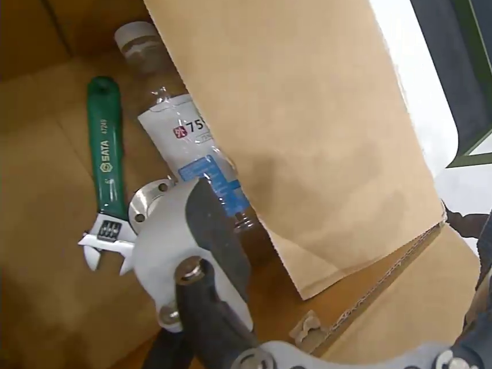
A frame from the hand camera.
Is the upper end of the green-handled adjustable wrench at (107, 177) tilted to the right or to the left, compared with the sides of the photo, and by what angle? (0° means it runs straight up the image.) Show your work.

Ends: upper (104, 76); lower (114, 275)
Result: 3 degrees left.

